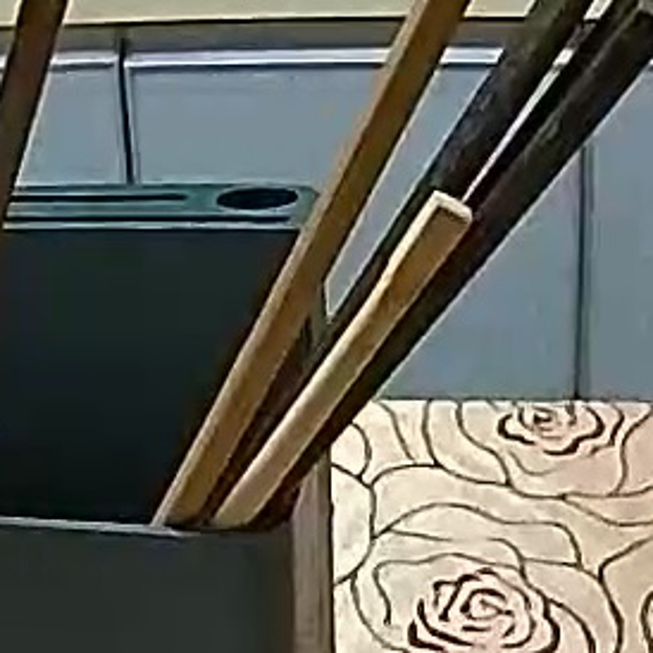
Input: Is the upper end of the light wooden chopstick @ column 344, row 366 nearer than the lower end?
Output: Yes.
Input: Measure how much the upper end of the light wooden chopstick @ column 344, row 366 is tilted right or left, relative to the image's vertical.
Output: 34° right.
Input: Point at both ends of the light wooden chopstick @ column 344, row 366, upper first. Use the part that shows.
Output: column 458, row 198 and column 229, row 533
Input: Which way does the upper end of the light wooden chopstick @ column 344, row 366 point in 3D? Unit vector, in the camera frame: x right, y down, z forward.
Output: [0.47, -0.72, -0.51]
